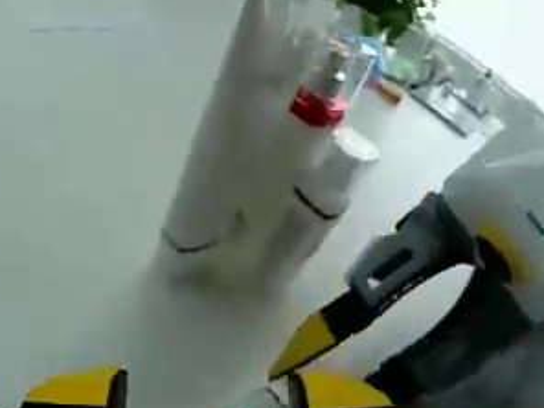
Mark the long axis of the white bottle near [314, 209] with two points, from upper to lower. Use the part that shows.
[361, 135] and [263, 281]
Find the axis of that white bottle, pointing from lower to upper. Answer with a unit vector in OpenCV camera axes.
x=0.42, y=-0.72, z=-0.55
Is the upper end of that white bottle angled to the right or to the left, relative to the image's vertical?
right
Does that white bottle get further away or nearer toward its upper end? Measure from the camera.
nearer
